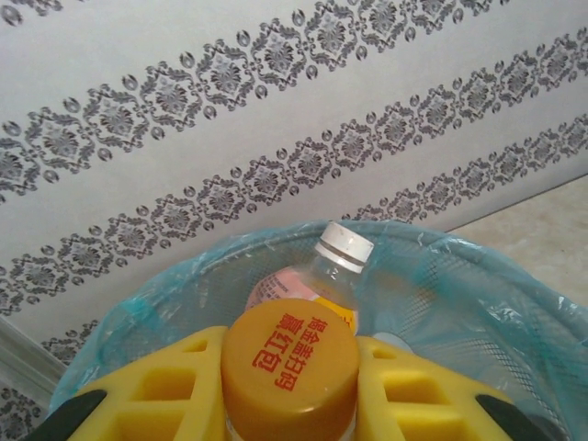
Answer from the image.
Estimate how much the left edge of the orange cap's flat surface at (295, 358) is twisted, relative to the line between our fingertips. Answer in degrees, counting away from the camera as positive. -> -2
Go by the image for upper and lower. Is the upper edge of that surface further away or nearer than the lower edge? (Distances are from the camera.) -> further away
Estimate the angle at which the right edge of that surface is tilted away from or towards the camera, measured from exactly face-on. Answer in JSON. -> {"direction": "away", "degrees": 3}
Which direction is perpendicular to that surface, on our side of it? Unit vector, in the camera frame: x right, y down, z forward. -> [0.04, -0.82, -0.57]
